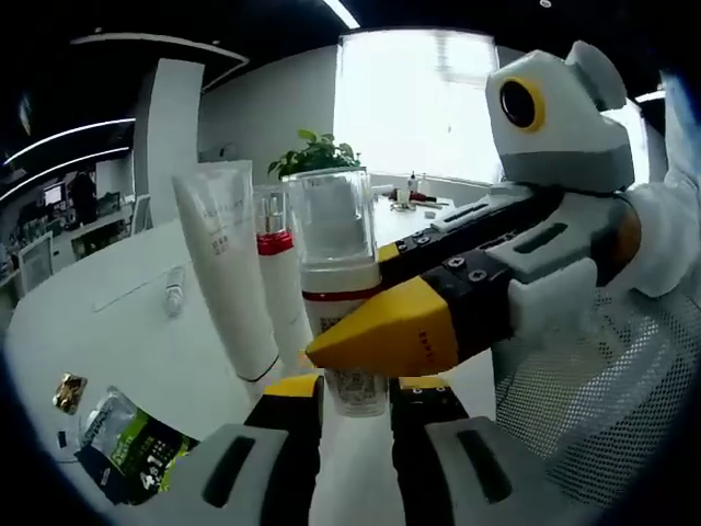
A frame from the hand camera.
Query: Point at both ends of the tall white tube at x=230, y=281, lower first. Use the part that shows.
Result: x=271, y=394 and x=212, y=162
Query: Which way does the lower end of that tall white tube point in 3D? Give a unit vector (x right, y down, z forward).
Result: (0.02, 0.92, 0.39)
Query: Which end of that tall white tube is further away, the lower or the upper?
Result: Lower
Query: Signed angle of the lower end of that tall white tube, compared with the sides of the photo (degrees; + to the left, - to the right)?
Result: -14
